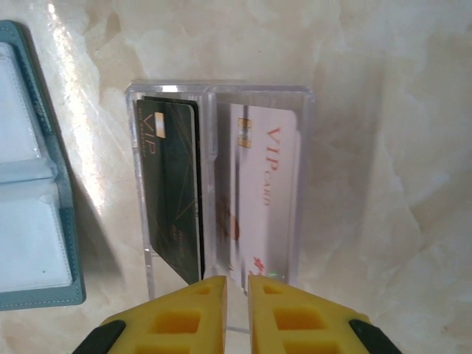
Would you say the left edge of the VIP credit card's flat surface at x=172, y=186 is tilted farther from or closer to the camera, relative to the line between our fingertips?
farther
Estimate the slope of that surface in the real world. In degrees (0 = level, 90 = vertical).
46 deg
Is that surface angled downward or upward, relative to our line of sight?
down
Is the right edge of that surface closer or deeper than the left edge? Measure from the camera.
closer
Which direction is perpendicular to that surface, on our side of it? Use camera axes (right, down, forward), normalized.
(-0.74, 0.19, -0.64)
